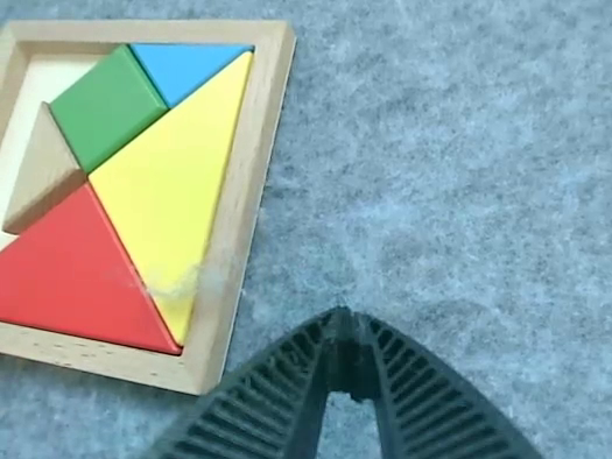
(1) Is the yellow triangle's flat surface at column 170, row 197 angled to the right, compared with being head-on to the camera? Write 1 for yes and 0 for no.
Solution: 0
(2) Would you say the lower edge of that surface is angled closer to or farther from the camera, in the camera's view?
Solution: closer to the camera
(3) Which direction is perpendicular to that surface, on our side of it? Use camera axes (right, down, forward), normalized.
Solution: (-0.34, -0.26, -0.90)
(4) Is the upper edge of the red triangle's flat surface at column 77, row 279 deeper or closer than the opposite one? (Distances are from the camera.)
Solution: deeper
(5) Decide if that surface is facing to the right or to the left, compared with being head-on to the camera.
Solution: to the left
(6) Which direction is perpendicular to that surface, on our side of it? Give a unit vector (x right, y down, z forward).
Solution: (-0.36, -0.24, -0.90)
